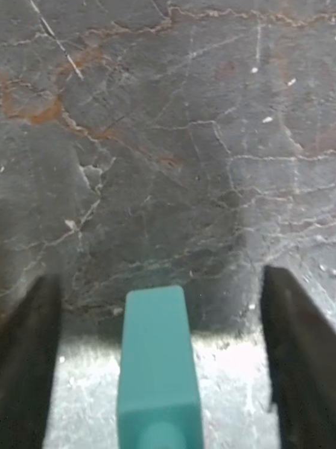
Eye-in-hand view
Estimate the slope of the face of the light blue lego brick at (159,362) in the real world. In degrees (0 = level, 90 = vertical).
88°
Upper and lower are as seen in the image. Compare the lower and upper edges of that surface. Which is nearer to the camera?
lower
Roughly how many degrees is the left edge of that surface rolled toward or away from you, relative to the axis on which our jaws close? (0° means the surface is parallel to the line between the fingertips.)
away by 4°
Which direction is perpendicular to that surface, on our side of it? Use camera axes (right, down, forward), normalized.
x=-0.08, y=-0.95, z=-0.30
